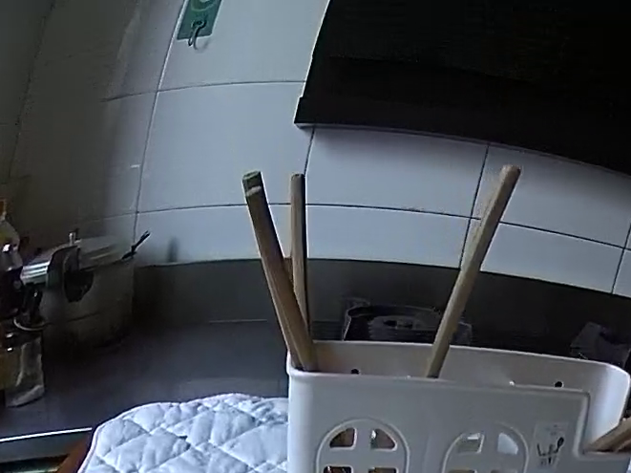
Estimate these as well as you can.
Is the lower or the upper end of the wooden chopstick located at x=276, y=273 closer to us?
upper
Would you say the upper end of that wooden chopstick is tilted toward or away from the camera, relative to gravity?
toward
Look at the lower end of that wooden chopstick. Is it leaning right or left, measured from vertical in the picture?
right
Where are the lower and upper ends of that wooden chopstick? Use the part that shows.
x=308, y=374 and x=249, y=173
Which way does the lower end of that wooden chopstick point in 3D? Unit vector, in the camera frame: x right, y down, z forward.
[0.24, 0.88, 0.41]
